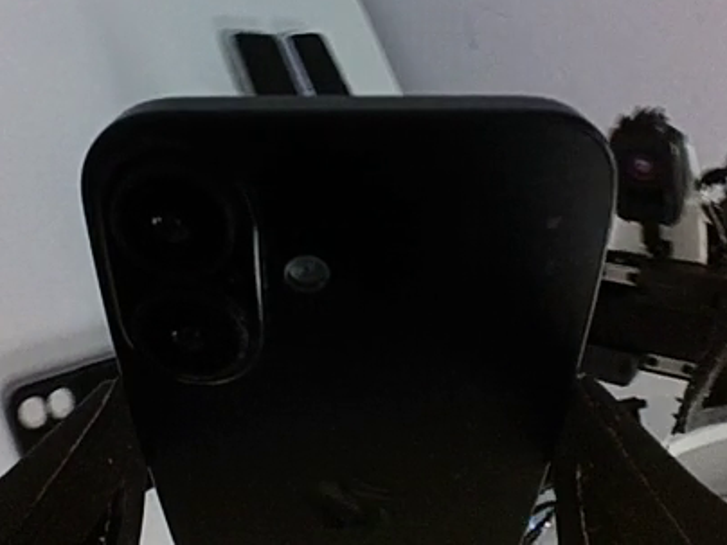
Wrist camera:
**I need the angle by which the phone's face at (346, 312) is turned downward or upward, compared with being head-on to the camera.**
35° down

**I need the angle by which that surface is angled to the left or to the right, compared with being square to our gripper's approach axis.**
1° right

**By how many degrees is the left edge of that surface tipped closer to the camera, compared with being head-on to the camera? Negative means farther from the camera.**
1

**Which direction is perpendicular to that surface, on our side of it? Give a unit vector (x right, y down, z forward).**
x=0.04, y=0.51, z=-0.86

